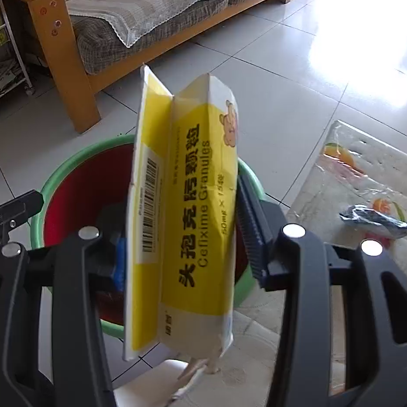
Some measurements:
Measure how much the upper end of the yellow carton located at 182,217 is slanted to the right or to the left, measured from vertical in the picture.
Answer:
2° to the right
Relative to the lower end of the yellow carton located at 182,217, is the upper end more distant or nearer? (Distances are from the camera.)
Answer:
More distant
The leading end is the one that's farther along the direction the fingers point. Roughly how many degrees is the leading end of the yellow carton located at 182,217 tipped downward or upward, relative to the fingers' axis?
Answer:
42° upward
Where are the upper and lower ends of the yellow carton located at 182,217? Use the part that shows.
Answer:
187,67 and 177,363
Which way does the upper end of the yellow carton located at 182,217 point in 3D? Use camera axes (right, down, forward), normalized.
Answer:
(0.00, -0.97, 0.24)
